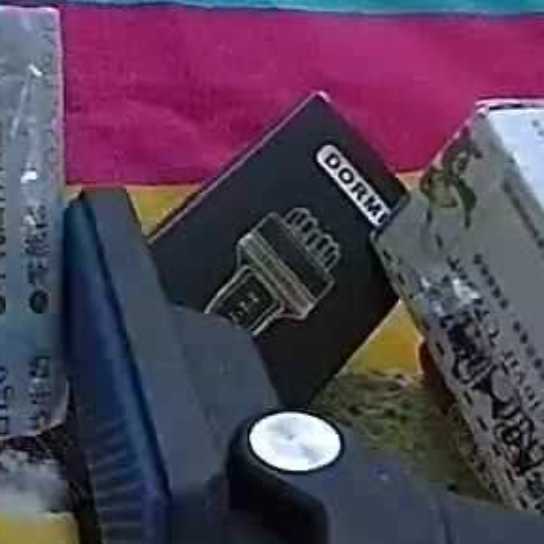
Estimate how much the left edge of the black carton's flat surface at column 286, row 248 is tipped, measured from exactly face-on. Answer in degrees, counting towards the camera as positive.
32
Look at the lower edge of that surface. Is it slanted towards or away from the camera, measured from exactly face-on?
Towards.
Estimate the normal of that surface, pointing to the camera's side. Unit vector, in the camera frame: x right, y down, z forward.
x=0.49, y=-0.32, z=-0.81
